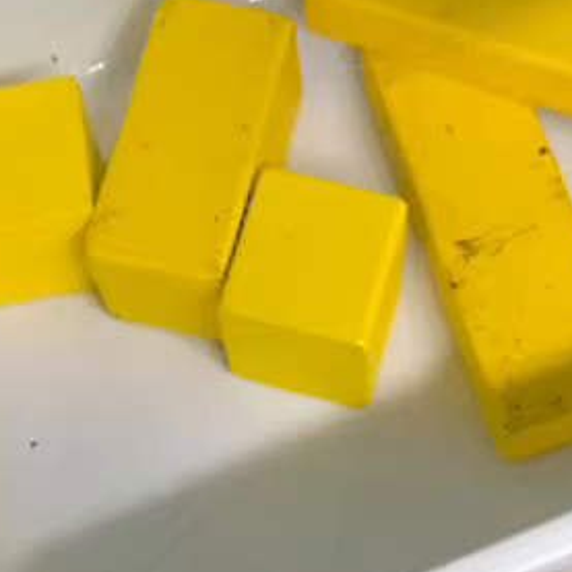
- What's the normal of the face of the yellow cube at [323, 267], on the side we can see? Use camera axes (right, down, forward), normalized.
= (-0.07, -0.42, -0.91)
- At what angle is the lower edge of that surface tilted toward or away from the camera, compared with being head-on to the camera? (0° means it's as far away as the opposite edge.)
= 25° toward.
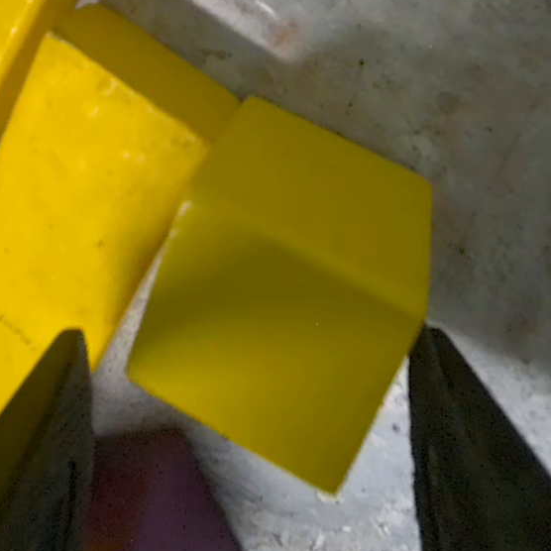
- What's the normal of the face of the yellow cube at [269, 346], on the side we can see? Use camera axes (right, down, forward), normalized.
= (-0.13, 0.54, -0.83)
